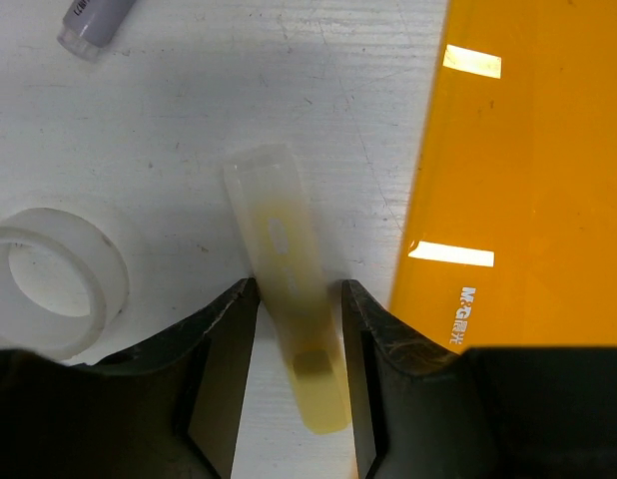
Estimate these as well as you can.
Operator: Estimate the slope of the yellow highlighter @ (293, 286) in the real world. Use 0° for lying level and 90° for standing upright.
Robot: 6 degrees
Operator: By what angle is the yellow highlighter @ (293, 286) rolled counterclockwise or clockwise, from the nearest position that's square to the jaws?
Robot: counterclockwise by 16 degrees
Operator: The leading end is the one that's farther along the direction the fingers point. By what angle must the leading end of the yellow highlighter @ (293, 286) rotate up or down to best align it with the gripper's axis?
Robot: turn it down by 55 degrees
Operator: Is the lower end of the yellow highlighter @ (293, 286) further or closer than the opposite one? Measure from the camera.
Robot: further
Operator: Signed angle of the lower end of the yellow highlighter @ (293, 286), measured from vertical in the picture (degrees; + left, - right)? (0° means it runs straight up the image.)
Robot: -15
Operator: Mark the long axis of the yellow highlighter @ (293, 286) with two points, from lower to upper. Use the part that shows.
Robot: (333, 432) and (256, 148)
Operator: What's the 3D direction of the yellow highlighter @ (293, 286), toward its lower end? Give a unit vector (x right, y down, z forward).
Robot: (0.24, 0.94, 0.25)
